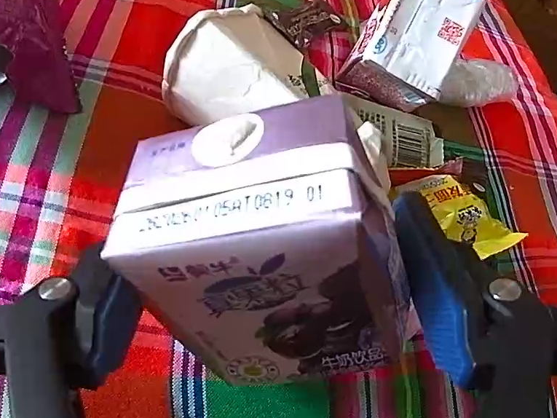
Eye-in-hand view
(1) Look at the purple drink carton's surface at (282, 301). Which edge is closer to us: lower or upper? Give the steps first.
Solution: Normal (right, down, forward): x=-0.01, y=0.73, z=-0.69
Result: Upper.
